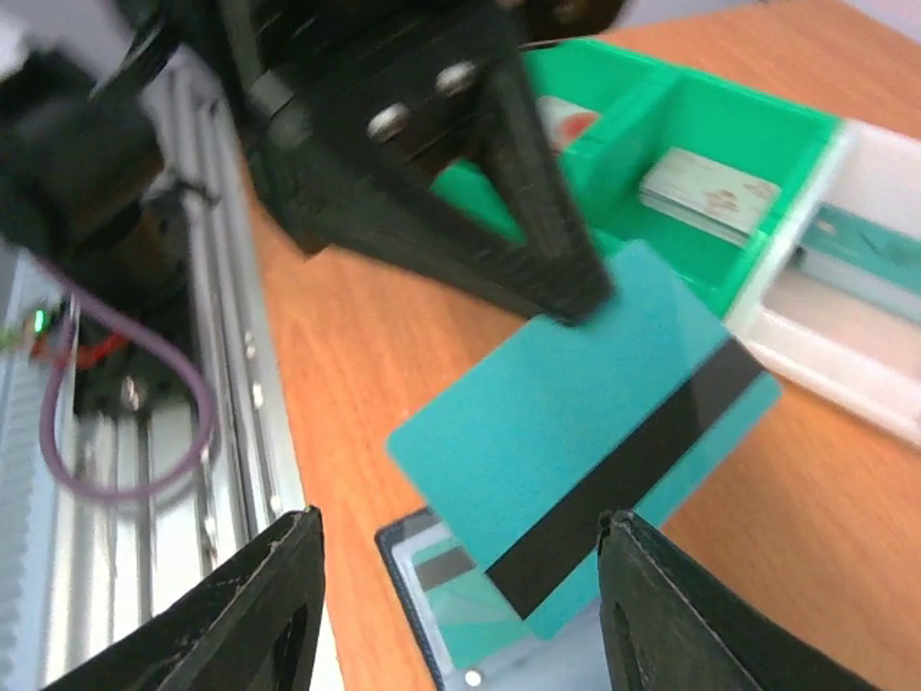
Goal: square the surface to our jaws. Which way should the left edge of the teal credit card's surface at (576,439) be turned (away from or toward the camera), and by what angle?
turn it away from the camera by 9 degrees

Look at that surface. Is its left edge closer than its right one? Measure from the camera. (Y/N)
Y

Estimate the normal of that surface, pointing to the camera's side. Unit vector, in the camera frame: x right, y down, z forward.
x=0.15, y=-0.29, z=-0.94

